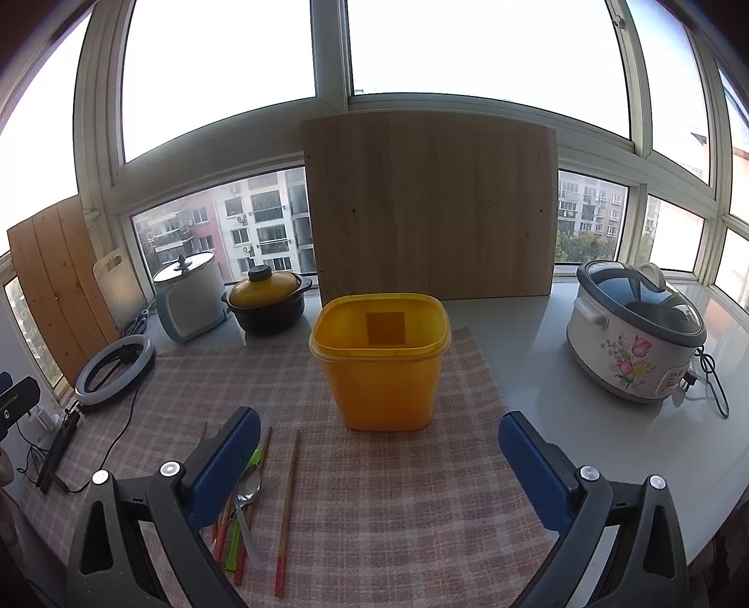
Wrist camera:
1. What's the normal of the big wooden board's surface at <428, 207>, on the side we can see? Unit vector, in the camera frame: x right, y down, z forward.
x=0.01, y=0.38, z=-0.93
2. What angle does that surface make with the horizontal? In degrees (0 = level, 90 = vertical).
83°.
